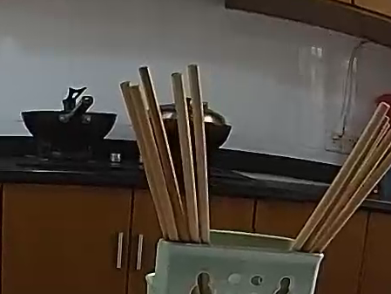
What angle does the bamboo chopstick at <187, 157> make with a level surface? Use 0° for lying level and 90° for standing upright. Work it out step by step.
Ends: lower <194, 242>; upper <177, 72>
Axis, upper to lower (right, down, forward): [0.07, 0.91, 0.42]
Up: [0.09, -1.00, 0.02]
Result: 62 deg

